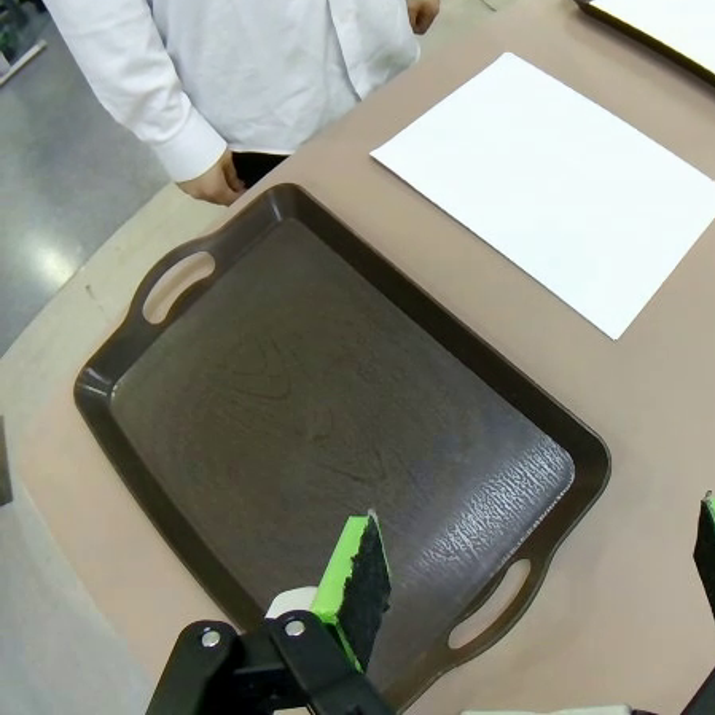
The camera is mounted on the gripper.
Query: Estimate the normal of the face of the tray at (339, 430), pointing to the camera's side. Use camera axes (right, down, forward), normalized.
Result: [-0.19, -0.34, -0.92]
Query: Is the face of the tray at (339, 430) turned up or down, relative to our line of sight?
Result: Up
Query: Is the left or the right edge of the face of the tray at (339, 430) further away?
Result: Left
